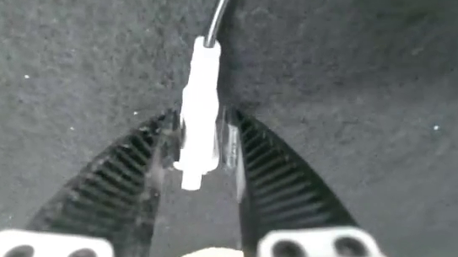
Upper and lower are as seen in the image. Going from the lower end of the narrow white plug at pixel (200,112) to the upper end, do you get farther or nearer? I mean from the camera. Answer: Nearer
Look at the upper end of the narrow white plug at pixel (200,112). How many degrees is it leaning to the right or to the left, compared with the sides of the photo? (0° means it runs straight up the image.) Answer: To the right by 5 degrees
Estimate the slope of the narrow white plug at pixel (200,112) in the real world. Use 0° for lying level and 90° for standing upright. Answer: 17 degrees
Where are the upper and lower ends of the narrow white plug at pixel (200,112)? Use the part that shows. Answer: (206,37) and (194,190)
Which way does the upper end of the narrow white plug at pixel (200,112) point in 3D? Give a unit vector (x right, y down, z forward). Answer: [0.10, -0.87, -0.49]
